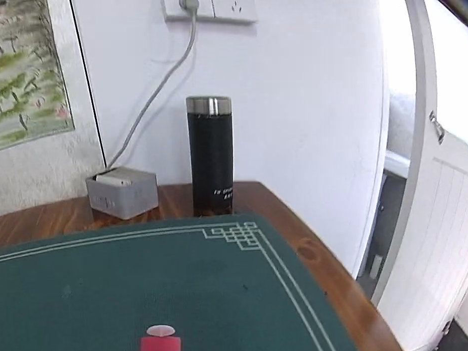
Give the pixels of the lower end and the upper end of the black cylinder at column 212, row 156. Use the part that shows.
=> column 213, row 216 and column 209, row 96
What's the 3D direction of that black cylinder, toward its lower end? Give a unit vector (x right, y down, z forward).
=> [-0.05, 0.96, 0.29]
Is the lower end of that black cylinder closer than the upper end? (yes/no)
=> No.
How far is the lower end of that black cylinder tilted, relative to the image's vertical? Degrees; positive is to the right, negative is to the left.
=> 2
